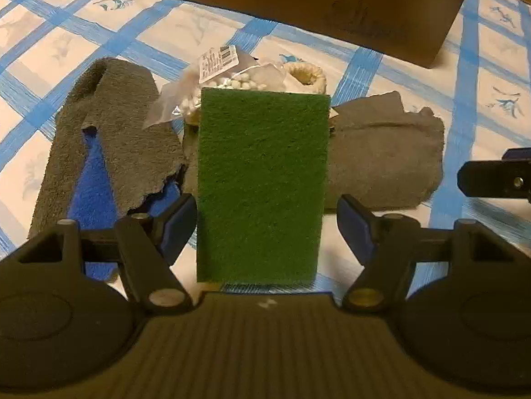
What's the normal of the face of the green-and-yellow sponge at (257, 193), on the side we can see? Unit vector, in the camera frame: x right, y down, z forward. x=0.09, y=0.30, z=-0.95
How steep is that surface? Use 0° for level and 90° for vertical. 41°
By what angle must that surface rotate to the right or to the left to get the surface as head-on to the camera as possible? Turn it left by 4°
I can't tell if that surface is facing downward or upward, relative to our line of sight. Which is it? Down
